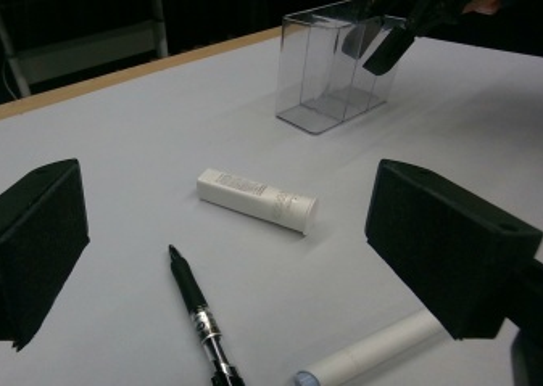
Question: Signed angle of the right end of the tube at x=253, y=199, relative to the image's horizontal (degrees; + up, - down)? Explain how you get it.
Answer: Ends: right x=313, y=217; left x=196, y=182
Result: -17

